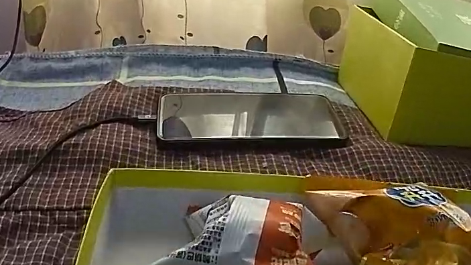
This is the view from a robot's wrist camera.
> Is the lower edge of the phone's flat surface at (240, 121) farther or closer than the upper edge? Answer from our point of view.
Closer
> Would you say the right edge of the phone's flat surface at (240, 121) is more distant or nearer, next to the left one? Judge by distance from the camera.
More distant
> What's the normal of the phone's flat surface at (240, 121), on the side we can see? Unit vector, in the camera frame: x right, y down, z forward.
x=0.10, y=-0.83, z=-0.55
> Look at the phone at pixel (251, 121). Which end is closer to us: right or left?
Left
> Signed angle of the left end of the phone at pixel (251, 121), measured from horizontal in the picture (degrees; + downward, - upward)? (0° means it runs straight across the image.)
0
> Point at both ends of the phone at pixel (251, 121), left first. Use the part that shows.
(153, 122) and (349, 123)
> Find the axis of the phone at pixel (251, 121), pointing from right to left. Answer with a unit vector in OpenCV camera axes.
x=-0.99, y=0.00, z=-0.16
